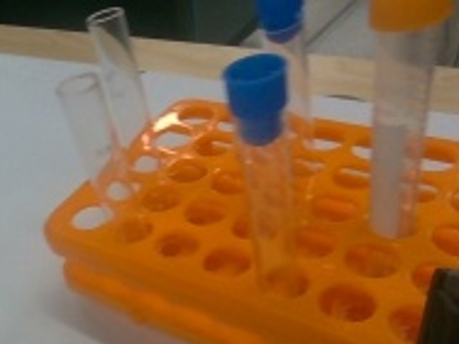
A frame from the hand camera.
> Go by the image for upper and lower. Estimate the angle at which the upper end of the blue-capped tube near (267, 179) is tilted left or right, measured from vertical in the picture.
7 degrees left
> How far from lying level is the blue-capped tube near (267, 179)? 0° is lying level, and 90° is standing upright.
82 degrees
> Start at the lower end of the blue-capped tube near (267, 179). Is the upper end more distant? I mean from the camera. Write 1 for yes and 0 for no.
0
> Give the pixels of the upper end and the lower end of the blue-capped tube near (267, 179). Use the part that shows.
(252, 55) and (281, 295)
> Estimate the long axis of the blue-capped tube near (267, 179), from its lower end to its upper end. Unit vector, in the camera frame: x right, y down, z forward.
(-0.16, -0.76, -0.63)
